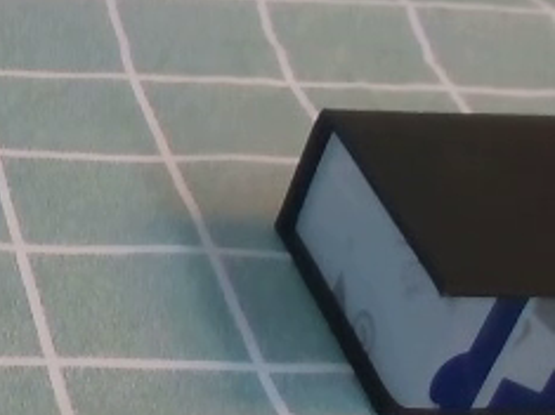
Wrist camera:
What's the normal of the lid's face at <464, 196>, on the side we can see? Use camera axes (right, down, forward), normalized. [0.24, -0.79, -0.57]
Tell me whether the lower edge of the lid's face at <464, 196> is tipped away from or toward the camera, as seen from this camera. Toward.
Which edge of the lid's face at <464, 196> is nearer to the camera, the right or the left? Left.
